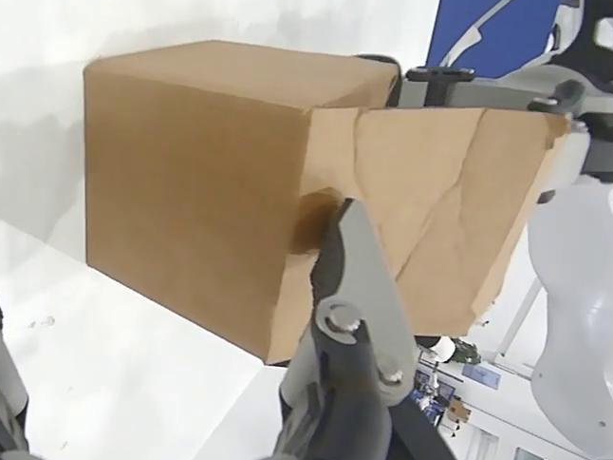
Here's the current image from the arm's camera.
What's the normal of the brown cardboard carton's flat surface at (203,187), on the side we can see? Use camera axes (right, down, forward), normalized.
[-0.41, 0.32, -0.86]
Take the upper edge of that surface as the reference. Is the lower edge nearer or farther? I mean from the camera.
Farther.
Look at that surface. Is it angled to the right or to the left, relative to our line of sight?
To the left.
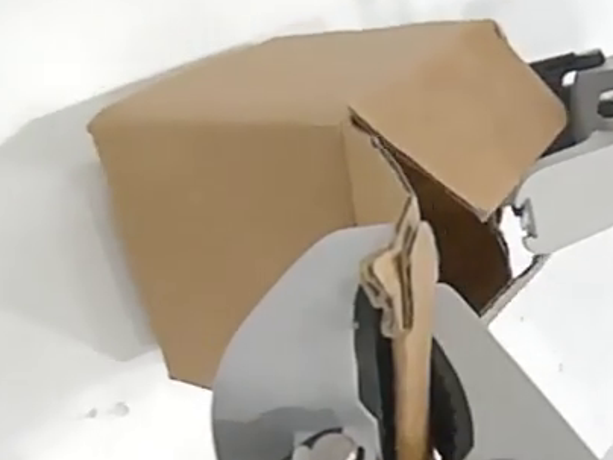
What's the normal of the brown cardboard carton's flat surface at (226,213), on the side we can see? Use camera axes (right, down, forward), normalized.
[-0.64, 0.35, -0.68]
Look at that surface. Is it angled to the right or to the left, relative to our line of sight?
To the left.
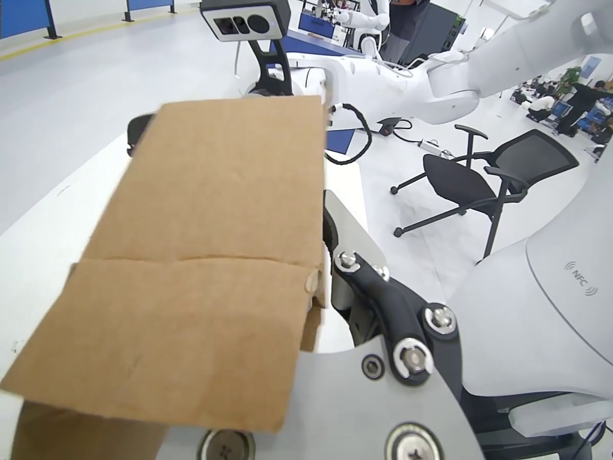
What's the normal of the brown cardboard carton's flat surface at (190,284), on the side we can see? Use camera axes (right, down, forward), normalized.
[-0.01, -0.49, -0.87]
